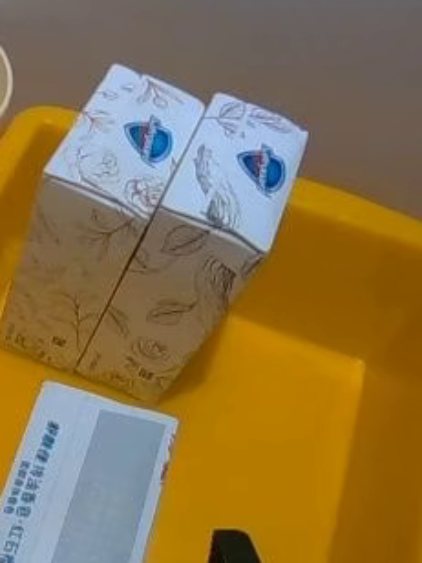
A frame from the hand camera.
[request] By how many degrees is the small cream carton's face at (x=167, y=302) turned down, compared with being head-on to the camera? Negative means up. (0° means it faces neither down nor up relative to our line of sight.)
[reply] 46
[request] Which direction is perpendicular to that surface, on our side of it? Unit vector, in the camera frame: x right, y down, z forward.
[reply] x=-0.23, y=0.68, z=-0.70
